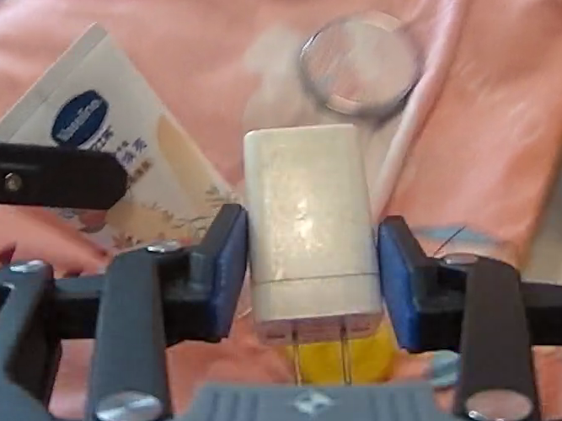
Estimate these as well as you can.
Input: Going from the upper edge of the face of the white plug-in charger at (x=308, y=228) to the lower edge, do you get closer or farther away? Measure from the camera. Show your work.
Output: Normal (right, down, forward): [-0.08, -0.49, -0.87]
Result: closer
